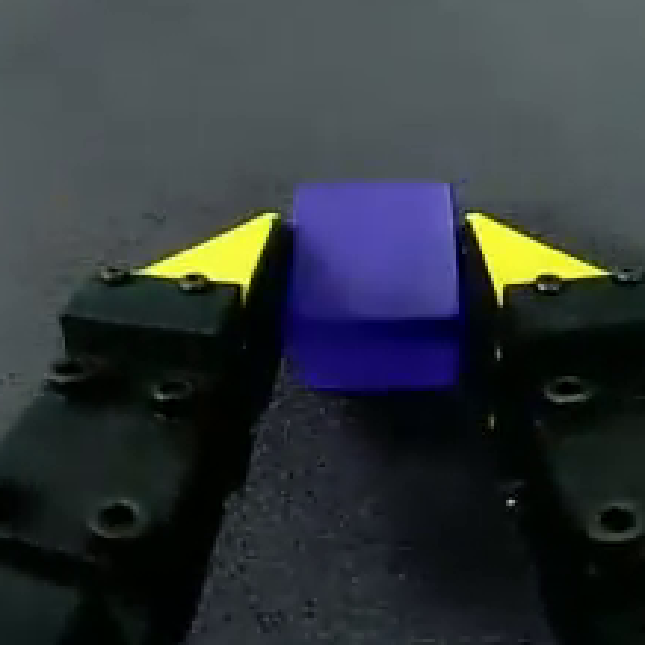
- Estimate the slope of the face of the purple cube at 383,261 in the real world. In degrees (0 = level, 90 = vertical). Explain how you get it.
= Normal (right, down, forward): [-0.10, -0.47, -0.88]
Up: [-0.11, -0.47, -0.88]
Result: 1 degree
